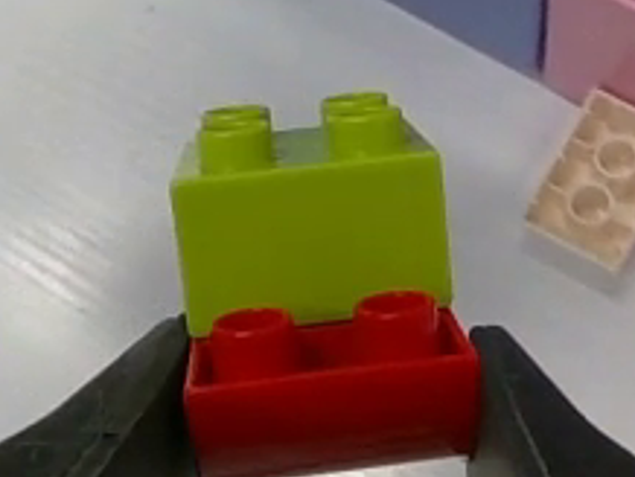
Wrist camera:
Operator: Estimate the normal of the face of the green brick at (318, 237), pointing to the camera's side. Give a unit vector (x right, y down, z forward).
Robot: [0.03, 0.14, -0.99]
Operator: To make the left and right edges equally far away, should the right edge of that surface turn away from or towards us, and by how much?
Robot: Turn it towards us by 2°.
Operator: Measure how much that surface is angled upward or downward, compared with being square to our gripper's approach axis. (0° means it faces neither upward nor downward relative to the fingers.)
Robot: Up by 43°.
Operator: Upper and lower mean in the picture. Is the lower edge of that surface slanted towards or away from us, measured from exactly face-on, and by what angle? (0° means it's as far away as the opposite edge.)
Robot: Away by 8°.
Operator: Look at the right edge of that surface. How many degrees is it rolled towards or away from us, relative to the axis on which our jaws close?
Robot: Away by 5°.
